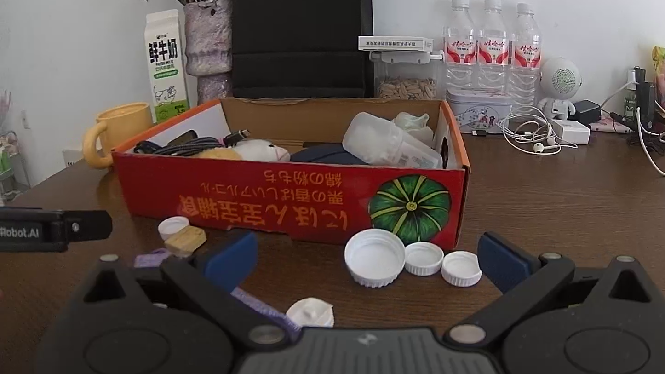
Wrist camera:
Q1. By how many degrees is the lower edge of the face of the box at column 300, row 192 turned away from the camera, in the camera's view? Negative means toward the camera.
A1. 31

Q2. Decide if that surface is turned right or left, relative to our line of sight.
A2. Left

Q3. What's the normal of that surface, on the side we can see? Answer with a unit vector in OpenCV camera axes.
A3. x=-0.22, y=0.48, z=-0.85

